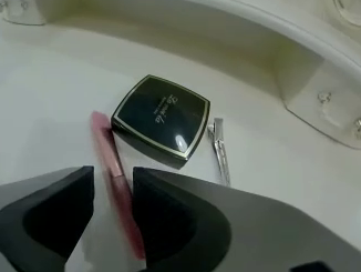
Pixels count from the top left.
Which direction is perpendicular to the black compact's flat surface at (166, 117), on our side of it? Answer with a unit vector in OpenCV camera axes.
[0.27, -0.43, -0.86]
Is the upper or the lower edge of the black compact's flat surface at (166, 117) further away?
Upper.
